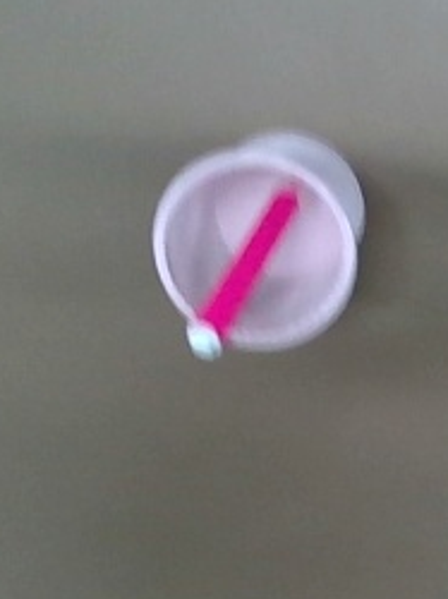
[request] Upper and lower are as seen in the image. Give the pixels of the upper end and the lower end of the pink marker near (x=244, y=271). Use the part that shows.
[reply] (x=292, y=190) and (x=196, y=354)
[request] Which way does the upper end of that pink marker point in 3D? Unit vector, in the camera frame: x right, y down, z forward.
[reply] (0.42, -0.74, 0.53)
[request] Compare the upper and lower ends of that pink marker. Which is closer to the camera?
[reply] lower
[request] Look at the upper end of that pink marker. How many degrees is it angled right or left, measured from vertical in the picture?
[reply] 30° right
